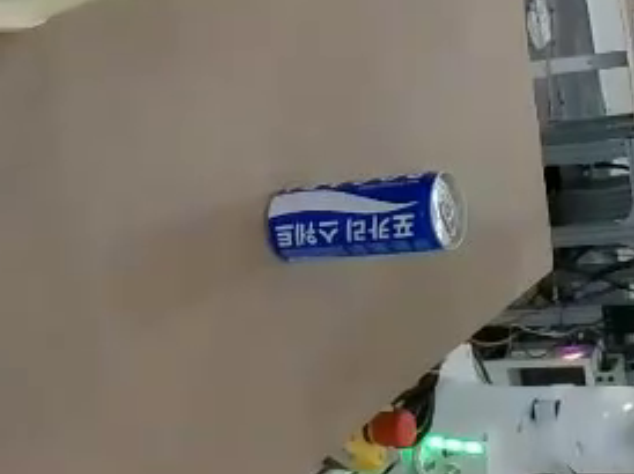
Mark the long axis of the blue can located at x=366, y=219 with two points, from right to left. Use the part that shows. x=464, y=209 and x=268, y=229
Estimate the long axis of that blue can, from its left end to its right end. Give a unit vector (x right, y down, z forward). [0.86, -0.08, -0.51]
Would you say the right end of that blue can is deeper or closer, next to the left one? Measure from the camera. closer
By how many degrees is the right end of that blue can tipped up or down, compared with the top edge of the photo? 6° up
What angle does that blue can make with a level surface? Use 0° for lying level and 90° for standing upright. 86°
